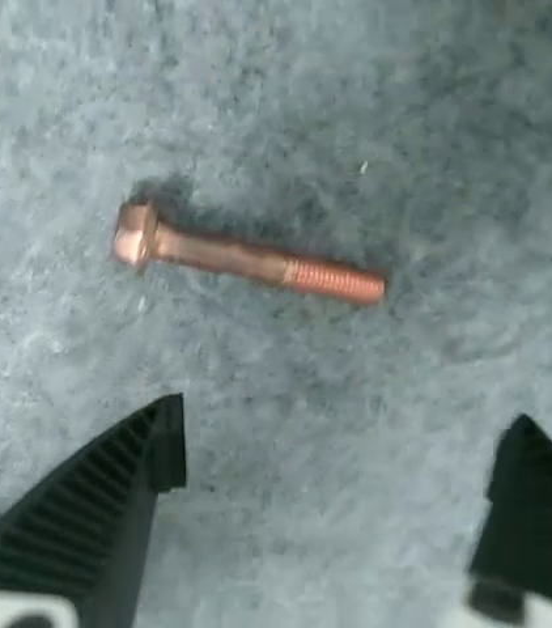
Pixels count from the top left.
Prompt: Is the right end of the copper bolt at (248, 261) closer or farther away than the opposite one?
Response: farther away

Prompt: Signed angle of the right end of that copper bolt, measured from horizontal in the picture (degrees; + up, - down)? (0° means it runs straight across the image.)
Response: -12

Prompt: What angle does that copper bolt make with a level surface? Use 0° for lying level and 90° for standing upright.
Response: 1°

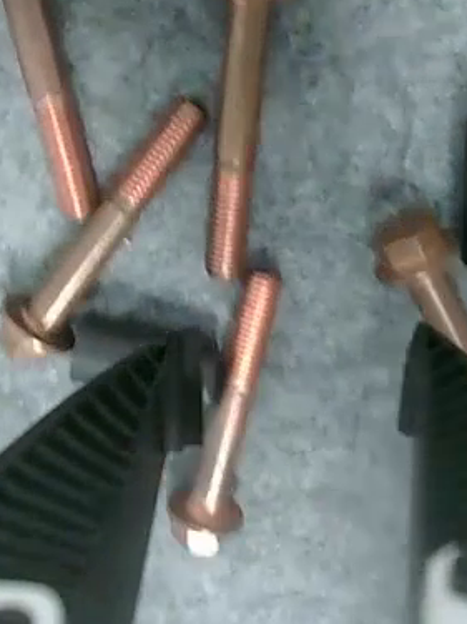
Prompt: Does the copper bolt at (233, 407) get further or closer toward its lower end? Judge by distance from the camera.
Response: further

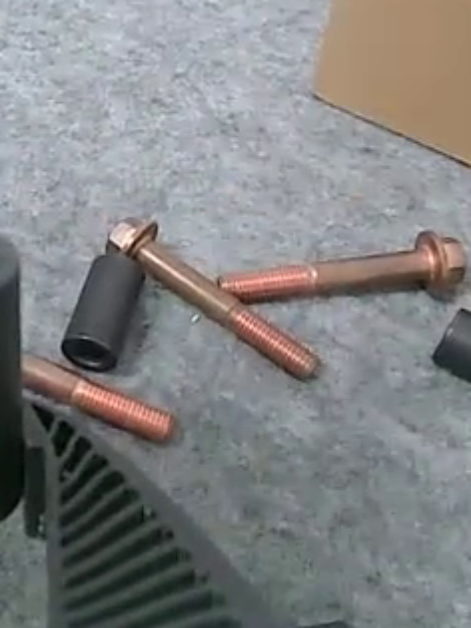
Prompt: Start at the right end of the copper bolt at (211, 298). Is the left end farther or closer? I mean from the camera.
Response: farther

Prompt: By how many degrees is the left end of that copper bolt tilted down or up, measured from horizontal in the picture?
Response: 37° up

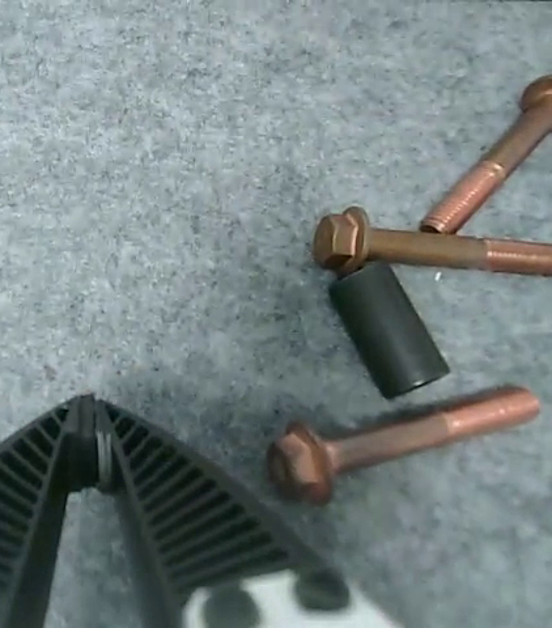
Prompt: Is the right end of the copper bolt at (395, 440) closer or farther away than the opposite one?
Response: farther away

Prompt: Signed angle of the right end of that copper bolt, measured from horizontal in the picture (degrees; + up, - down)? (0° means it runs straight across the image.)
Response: 16

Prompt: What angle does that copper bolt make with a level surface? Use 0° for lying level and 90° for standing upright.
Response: 8°

